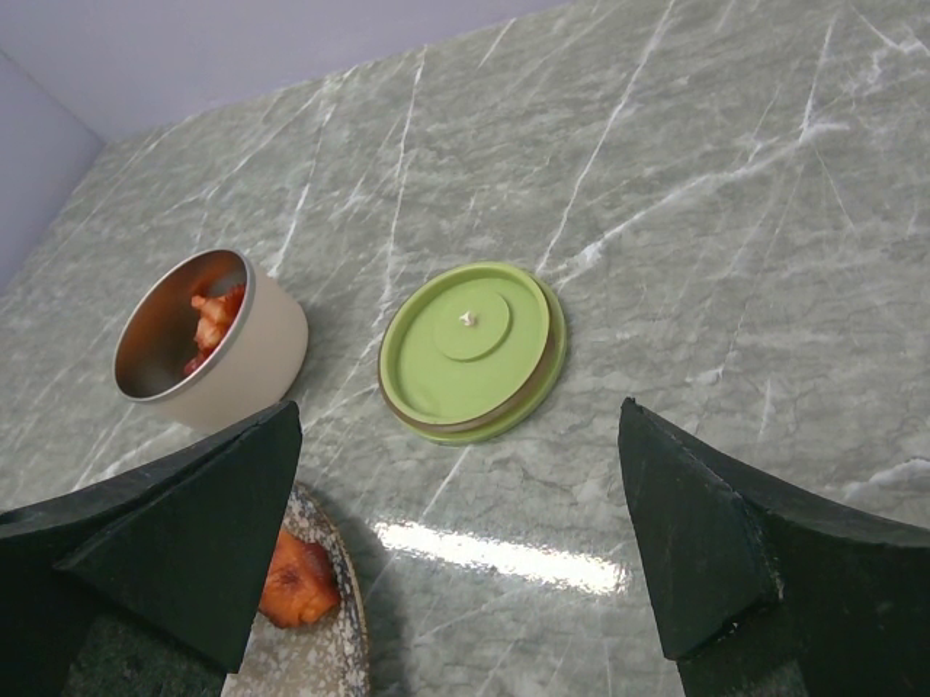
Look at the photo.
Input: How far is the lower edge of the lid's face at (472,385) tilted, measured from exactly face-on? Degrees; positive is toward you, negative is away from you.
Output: 28
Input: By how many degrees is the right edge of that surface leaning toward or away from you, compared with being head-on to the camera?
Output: toward by 31°
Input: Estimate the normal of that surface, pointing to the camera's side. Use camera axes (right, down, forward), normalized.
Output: [-0.48, -0.47, -0.74]
